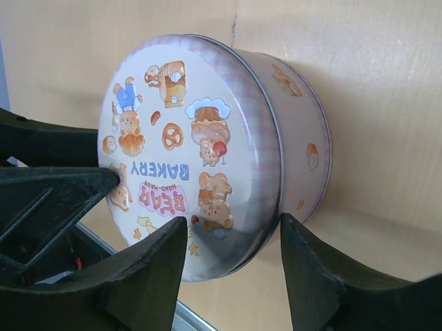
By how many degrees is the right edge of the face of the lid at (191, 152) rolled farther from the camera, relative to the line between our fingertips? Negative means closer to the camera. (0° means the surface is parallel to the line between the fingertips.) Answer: -36
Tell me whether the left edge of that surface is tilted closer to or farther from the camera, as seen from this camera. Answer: Farther
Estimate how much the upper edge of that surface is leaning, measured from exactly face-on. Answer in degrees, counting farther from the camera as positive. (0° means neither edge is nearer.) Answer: -6
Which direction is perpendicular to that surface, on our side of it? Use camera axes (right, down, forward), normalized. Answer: [-0.65, 0.11, -0.75]
